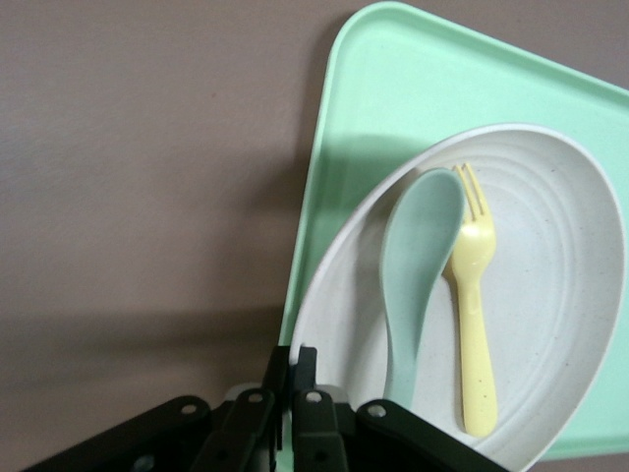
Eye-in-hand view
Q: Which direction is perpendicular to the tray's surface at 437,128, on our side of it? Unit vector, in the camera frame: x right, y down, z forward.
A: (0.31, 0.18, -0.93)
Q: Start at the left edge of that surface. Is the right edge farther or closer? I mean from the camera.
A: farther
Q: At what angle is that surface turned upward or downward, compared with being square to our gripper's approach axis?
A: 7° downward
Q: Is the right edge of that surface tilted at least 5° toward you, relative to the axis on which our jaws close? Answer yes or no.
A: no
